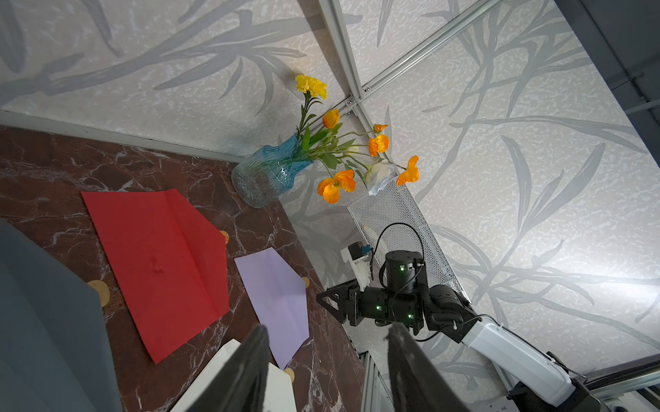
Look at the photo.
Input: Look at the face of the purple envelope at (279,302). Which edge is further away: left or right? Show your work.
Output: Normal (right, down, forward): (0.84, -0.48, -0.25)
Result: Right
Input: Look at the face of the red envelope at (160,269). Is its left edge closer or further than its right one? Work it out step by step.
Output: Normal (right, down, forward): (0.84, -0.48, -0.25)
Result: Closer
